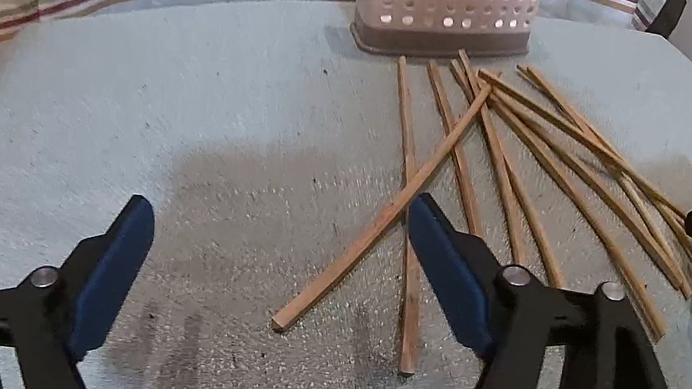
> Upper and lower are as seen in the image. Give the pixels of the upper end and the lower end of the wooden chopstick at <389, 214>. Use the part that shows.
<490, 86> and <274, 329>
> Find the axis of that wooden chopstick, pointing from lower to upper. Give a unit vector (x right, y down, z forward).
[0.62, -0.58, 0.53]
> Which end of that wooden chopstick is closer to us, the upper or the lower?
lower
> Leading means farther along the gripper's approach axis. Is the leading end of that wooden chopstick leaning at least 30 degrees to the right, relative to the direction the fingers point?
yes
